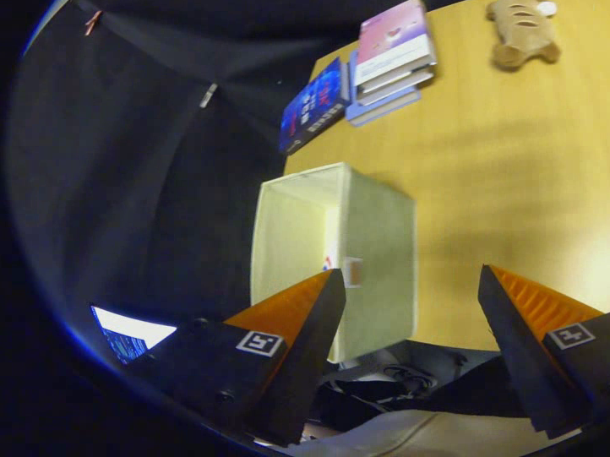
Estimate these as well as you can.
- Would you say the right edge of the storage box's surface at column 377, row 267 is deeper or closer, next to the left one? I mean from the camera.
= deeper
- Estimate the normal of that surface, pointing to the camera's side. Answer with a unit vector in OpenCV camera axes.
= x=0.64, y=0.01, z=-0.77
